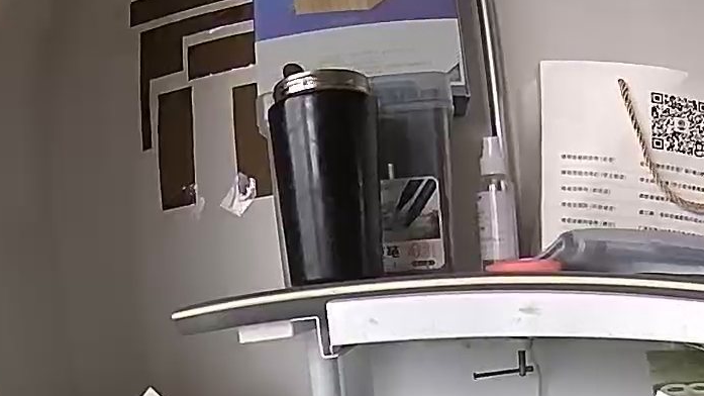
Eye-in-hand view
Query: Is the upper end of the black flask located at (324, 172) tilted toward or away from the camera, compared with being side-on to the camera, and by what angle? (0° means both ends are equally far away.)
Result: 10° away from the camera.
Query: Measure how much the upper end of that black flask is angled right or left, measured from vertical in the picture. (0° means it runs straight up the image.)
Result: 2° left.
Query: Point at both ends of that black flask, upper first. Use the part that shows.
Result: (321, 61) and (330, 284)
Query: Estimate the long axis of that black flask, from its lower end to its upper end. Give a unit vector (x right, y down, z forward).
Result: [-0.05, -0.99, 0.12]
